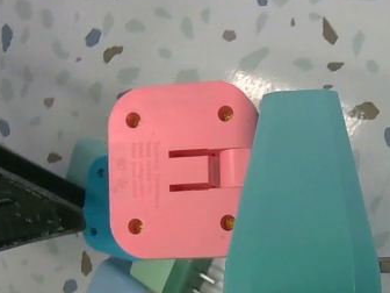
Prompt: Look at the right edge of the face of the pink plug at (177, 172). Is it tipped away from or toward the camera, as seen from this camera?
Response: Toward the camera

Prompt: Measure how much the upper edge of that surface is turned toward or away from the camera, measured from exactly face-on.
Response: 9° away from the camera

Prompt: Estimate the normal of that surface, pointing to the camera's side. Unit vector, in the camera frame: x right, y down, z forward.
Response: (-0.36, -0.20, -0.91)

